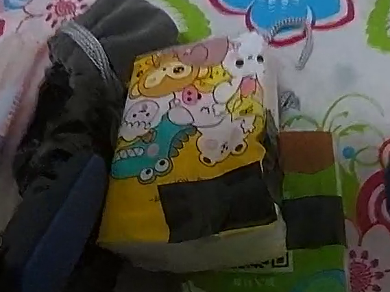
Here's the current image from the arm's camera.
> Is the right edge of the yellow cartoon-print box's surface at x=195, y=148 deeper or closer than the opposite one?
closer
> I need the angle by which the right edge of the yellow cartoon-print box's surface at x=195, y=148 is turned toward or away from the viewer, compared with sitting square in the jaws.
toward the viewer by 11°
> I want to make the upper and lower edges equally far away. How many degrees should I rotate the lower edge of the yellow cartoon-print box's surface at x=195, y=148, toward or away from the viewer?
turn it away from the viewer by 34°
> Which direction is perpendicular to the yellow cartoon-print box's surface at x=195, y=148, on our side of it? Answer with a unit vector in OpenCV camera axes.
x=-0.26, y=-0.55, z=-0.79
